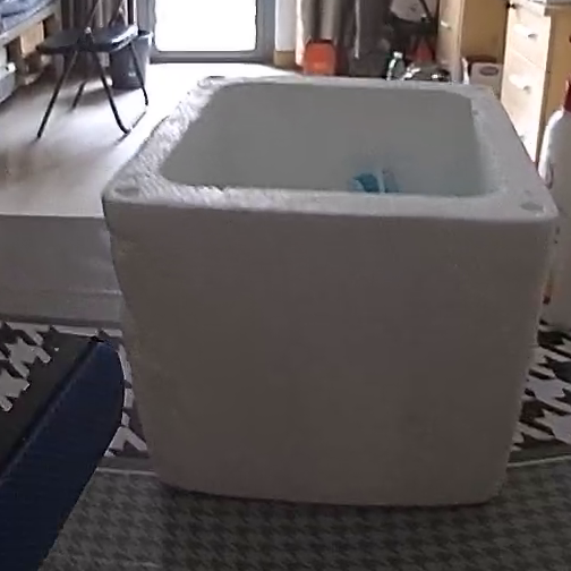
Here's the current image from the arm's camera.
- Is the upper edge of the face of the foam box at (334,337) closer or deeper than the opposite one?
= closer
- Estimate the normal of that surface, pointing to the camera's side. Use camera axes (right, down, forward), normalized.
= (-0.11, 0.54, -0.83)
